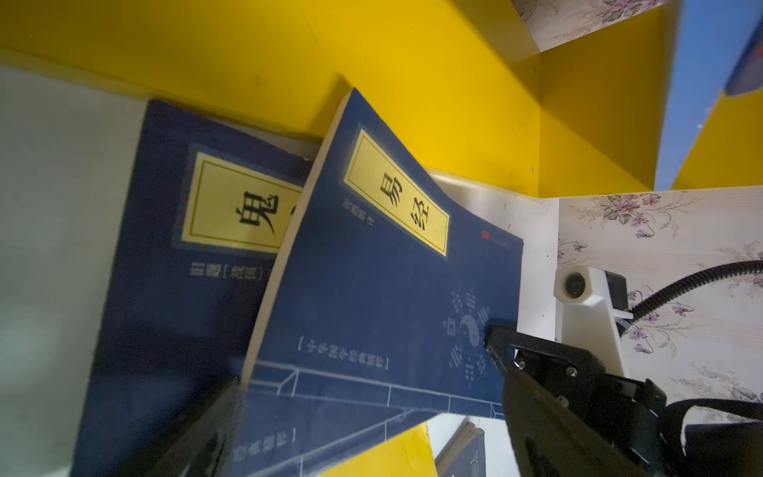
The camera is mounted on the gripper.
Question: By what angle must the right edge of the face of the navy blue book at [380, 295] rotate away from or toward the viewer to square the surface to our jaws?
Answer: Turn it 43 degrees toward the viewer.

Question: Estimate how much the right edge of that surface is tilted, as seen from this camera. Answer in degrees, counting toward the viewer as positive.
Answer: -45

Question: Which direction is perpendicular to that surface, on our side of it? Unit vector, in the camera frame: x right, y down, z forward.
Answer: (0.70, -0.03, -0.71)

